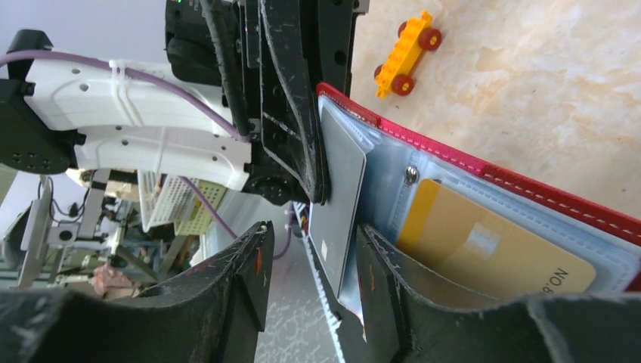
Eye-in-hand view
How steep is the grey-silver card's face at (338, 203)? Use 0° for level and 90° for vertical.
24°
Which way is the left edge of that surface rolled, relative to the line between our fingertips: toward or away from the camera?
away
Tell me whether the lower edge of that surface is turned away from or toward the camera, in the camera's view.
away
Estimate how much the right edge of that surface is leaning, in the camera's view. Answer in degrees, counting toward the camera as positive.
67
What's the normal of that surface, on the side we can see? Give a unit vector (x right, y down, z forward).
[-0.93, 0.09, -0.35]
